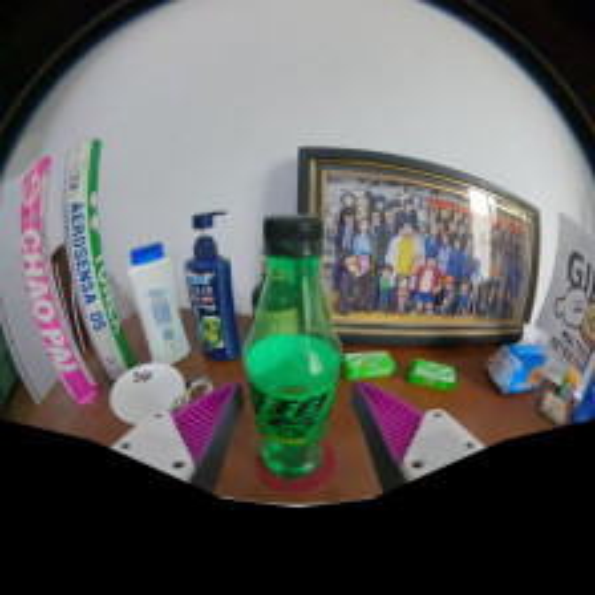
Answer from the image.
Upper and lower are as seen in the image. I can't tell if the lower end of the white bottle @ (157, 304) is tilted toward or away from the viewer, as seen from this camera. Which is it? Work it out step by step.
Ends: lower (174, 362); upper (146, 246)
Axis, upper to lower (right, down, forward): (-0.01, 0.91, 0.42)
Result: Away from the viewer.

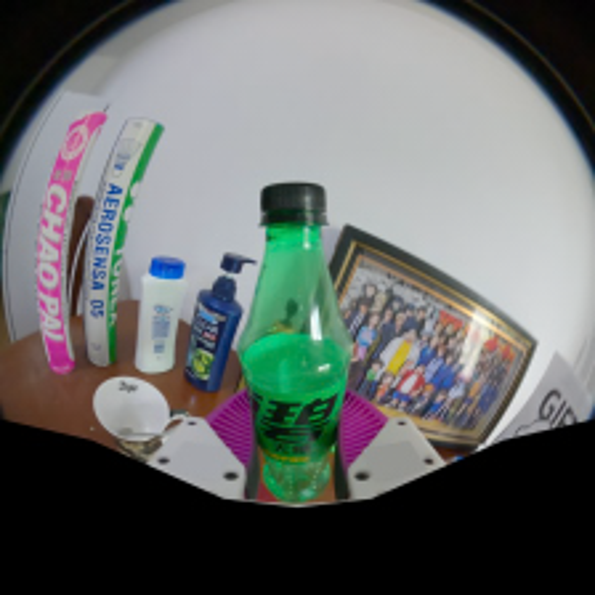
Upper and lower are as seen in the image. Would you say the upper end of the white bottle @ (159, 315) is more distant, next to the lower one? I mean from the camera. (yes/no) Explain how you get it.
Ends: upper (170, 257); lower (153, 374)
Axis, lower to upper (right, down, forward): (0.37, -0.89, -0.25)
Result: No.

